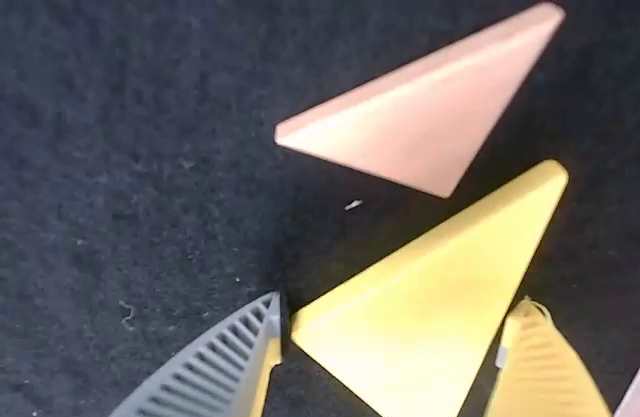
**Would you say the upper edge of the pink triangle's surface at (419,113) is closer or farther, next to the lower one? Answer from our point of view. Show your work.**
Normal (right, down, forward): (0.05, 0.56, -0.83)
Result: closer

